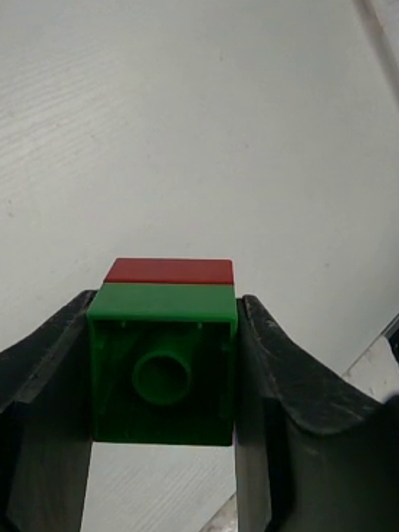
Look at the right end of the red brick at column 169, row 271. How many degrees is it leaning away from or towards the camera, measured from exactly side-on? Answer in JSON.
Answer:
{"direction": "towards", "degrees": 7}
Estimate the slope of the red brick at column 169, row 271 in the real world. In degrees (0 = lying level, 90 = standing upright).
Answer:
40 degrees
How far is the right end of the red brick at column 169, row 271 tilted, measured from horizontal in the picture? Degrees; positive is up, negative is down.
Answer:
-1
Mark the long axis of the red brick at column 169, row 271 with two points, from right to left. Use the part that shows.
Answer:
column 233, row 272 and column 105, row 269
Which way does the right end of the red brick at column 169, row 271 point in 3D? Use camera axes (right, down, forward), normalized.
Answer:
(1.00, 0.02, -0.06)
